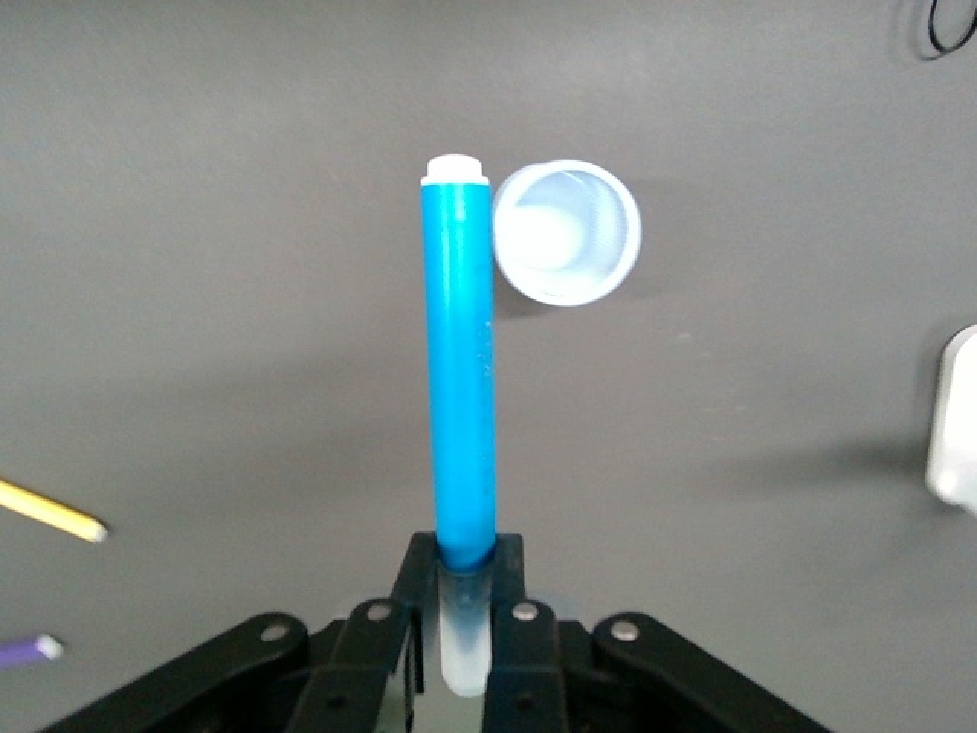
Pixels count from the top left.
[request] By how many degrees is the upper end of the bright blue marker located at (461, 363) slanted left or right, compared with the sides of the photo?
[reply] 1° left
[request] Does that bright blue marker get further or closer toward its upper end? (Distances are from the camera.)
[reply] closer
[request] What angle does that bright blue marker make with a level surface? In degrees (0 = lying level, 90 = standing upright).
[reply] 5°
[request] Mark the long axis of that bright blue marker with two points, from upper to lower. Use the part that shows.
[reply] (455, 154) and (466, 570)
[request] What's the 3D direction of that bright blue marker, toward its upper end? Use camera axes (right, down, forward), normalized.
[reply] (-0.01, -0.97, -0.23)
